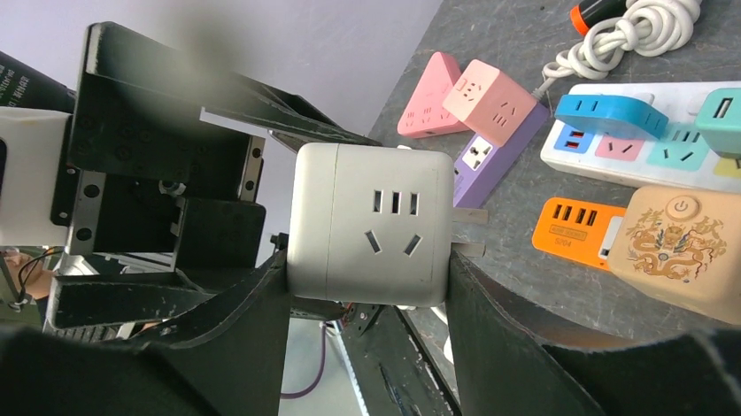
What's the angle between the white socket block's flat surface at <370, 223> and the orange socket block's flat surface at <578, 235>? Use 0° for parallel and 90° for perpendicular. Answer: 58 degrees
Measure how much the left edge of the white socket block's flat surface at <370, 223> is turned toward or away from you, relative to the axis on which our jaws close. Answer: 0 degrees
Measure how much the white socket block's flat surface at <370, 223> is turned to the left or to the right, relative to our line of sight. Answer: left by 1 degree
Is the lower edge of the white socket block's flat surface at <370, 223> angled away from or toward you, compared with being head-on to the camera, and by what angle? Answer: toward by 5 degrees
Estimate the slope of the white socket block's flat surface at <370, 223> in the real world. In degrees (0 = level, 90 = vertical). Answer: 58 degrees
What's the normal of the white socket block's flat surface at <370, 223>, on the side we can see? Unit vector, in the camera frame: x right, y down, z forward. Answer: [-0.01, -0.13, -0.99]
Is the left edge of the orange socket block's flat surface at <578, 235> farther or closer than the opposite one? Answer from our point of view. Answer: farther
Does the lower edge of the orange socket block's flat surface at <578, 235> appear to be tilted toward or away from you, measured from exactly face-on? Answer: toward
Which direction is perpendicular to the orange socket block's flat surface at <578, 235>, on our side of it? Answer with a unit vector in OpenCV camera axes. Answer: [-0.82, -0.31, -0.48]
